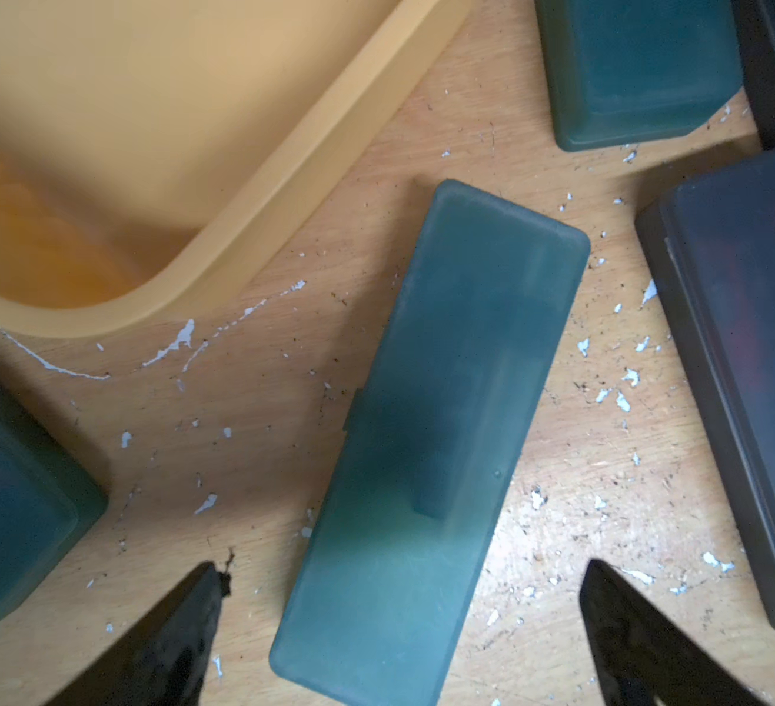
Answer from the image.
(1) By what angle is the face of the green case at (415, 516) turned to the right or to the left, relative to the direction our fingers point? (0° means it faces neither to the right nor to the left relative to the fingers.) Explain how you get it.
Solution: Normal (right, down, forward): x=0.02, y=-0.08, z=-1.00
Fingers: x=0.01, y=-0.44, z=0.90
Result: right by 2°
